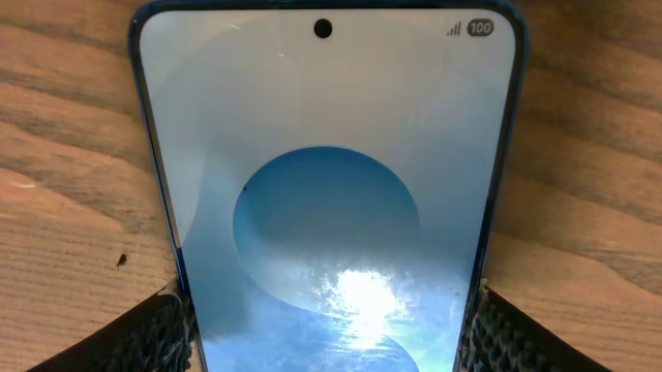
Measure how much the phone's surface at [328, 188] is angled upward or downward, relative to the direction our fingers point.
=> Up by 4°
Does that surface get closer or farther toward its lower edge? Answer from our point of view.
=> Farther
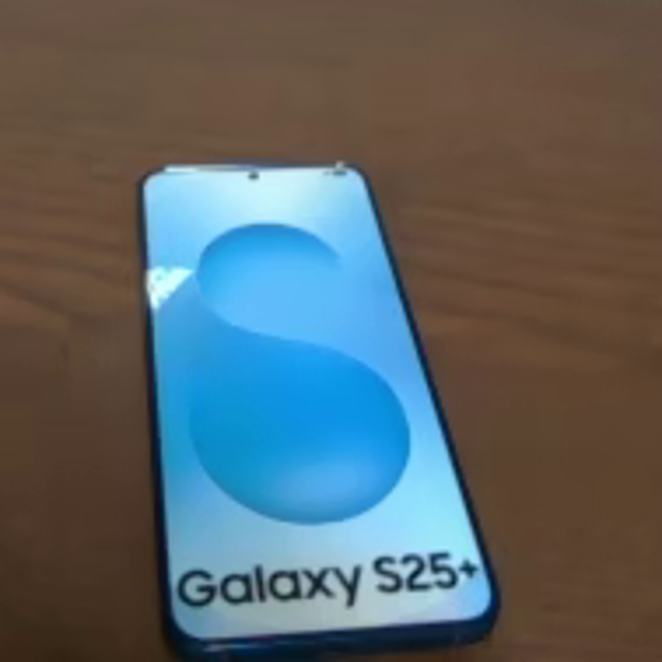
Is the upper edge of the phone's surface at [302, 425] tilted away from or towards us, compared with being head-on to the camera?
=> Away
